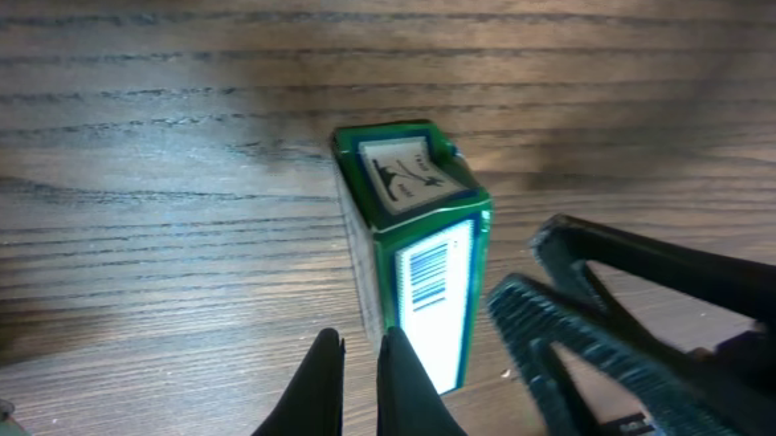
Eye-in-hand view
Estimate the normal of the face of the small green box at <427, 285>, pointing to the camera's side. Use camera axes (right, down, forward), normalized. (0.37, 0.61, -0.71)
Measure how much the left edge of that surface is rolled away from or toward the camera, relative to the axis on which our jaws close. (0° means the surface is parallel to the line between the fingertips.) toward the camera by 18°
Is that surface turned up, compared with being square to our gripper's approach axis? no
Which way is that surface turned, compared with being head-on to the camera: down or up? down
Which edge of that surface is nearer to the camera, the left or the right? the left edge
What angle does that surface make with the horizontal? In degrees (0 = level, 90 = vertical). 7°
